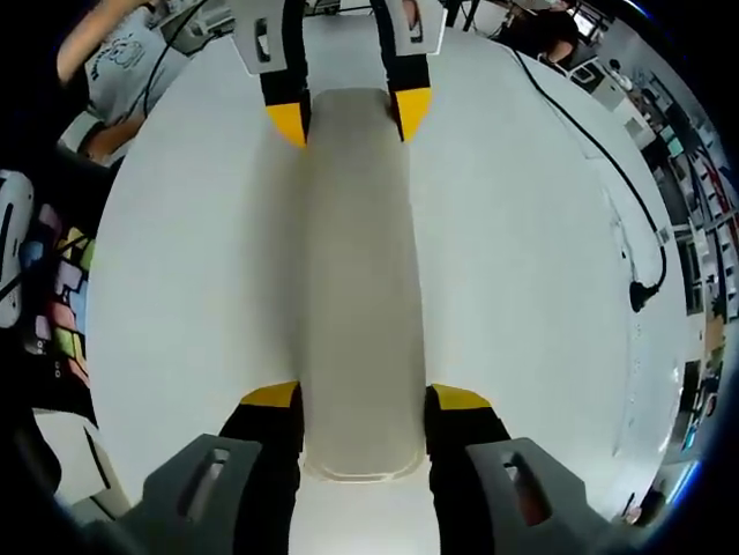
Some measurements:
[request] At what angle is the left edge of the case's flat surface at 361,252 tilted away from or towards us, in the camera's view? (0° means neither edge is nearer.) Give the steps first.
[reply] Normal (right, down, forward): (0.05, -0.22, -0.97)
Result: 1 degree towards
